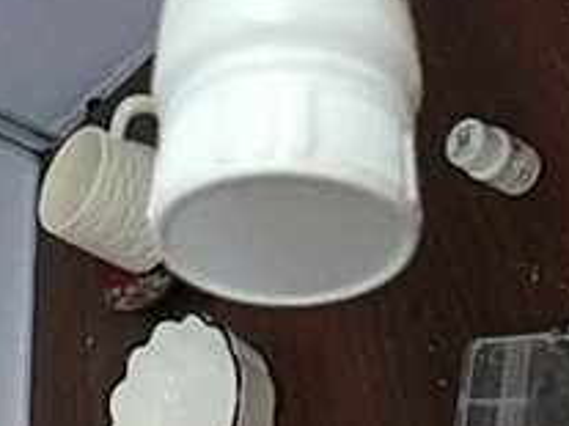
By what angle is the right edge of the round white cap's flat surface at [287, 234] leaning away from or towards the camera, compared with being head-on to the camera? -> towards the camera by 3°
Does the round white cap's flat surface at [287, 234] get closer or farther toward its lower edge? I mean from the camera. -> farther
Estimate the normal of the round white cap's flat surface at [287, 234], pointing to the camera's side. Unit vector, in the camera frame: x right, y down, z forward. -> [-0.03, 0.80, -0.60]
